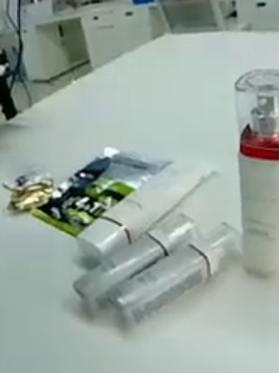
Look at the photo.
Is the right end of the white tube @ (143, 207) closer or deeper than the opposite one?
deeper
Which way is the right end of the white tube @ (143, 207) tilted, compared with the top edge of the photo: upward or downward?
upward
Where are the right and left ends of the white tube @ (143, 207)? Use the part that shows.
(204, 159) and (82, 254)
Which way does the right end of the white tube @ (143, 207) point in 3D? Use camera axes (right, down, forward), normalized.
(0.63, -0.45, 0.63)
